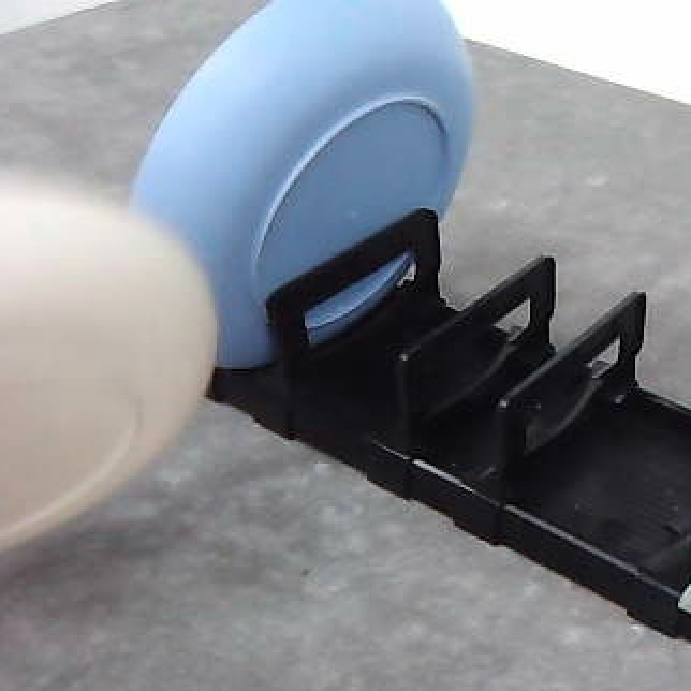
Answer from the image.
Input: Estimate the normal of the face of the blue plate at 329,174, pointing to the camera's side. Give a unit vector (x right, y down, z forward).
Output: (0.73, 0.54, -0.42)
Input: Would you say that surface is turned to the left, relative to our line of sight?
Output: Nope.
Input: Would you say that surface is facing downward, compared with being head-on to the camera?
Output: Yep.
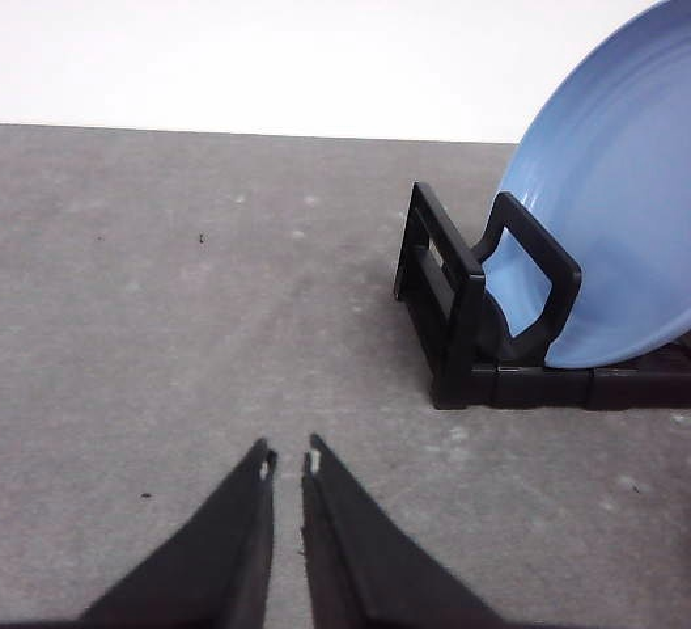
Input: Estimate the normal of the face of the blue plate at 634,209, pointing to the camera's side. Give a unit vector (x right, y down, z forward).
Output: (-0.88, -0.30, -0.36)
